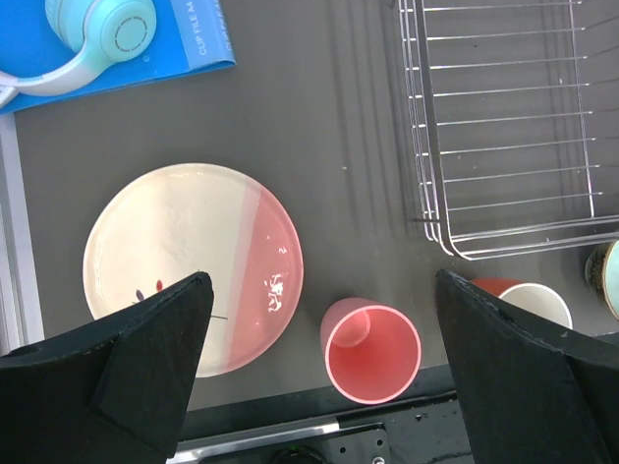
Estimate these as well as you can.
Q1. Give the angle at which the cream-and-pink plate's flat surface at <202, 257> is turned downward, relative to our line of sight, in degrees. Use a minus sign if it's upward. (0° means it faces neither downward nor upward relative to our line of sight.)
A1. 4

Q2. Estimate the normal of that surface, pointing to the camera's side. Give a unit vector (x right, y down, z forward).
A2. [0.11, 0.01, -0.99]

